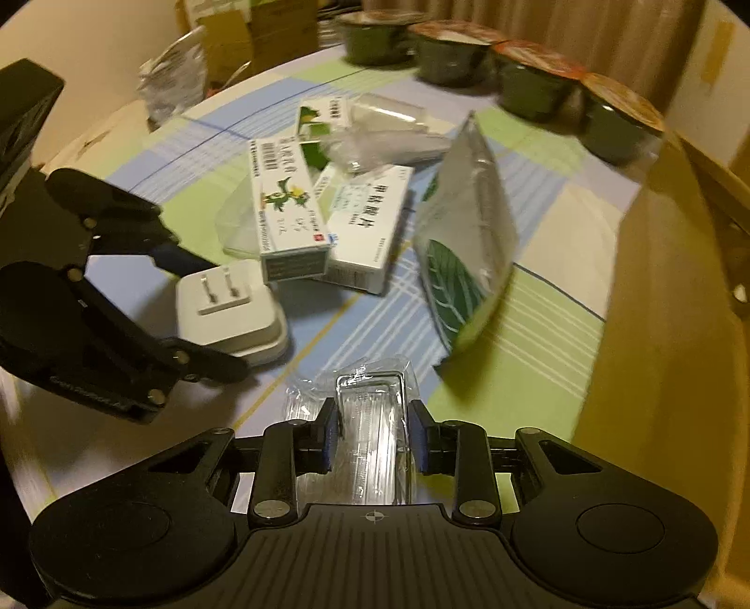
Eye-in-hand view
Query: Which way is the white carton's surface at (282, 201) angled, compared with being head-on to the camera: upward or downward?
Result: upward
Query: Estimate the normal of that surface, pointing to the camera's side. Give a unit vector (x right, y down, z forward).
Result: (0.17, -0.58, -0.80)
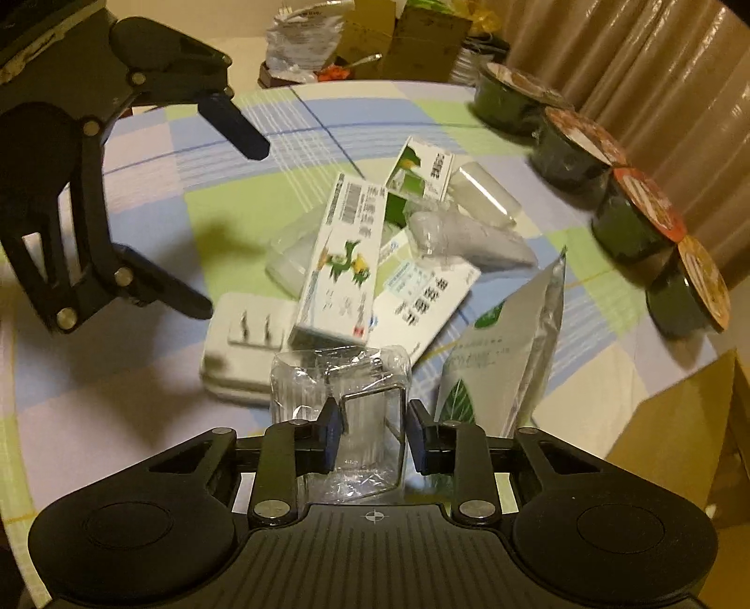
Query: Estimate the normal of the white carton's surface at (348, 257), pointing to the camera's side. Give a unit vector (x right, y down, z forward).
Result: (0.38, -0.48, -0.79)
